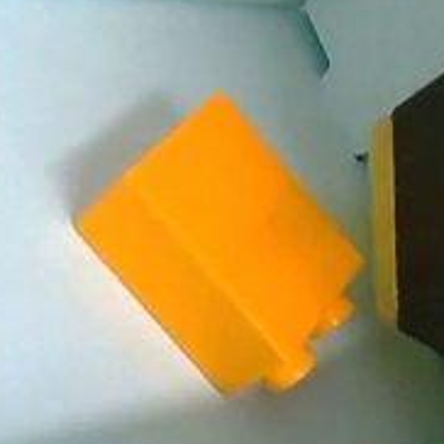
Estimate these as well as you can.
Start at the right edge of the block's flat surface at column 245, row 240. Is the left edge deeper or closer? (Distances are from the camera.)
Closer.

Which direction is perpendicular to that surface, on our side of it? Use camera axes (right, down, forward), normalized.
x=0.56, y=-0.42, z=-0.71

